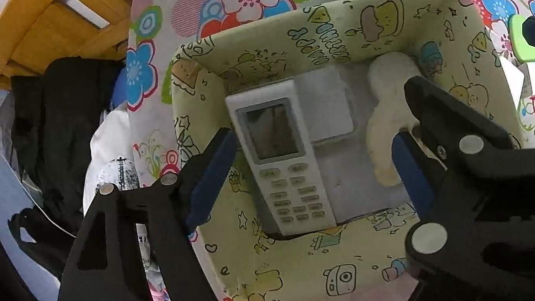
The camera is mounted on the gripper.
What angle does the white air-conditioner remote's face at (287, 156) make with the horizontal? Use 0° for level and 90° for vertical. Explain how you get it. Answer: Normal (right, down, forward): (-0.14, 0.44, -0.89)
Up: (-0.22, 0.03, -0.98)
Result: 25 degrees
